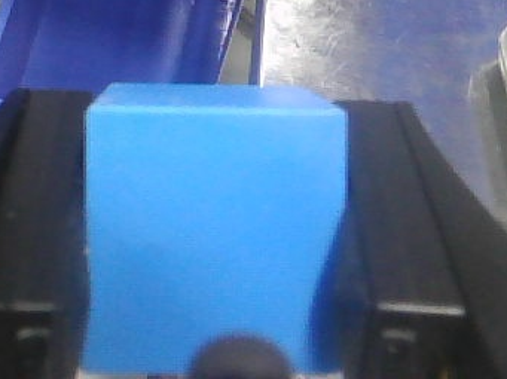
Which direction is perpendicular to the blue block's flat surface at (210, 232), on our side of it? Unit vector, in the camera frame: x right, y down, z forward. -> x=0.13, y=0.37, z=-0.92
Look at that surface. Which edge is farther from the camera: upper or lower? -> lower
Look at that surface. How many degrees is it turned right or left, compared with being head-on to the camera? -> right by 5 degrees
